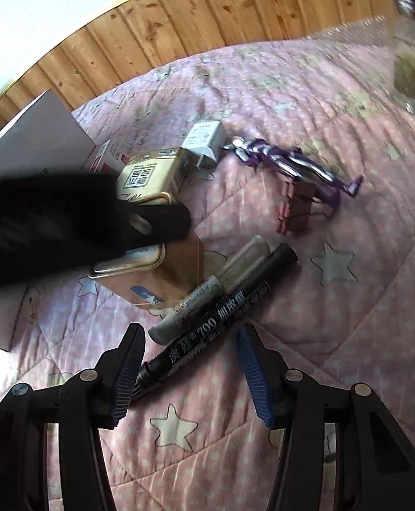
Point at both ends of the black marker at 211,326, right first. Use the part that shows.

292,249 and 125,395

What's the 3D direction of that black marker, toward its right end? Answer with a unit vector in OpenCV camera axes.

(0.74, -0.66, 0.13)

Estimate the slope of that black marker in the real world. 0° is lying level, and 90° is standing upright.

1°

